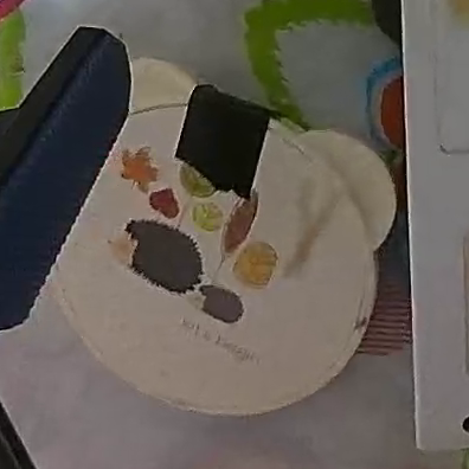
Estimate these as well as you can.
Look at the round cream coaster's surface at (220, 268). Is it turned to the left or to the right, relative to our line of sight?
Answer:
to the left
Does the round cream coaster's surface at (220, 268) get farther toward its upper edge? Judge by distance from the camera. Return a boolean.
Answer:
false
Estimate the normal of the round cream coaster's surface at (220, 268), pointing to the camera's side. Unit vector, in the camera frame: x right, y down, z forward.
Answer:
x=-0.30, y=0.23, z=-0.93
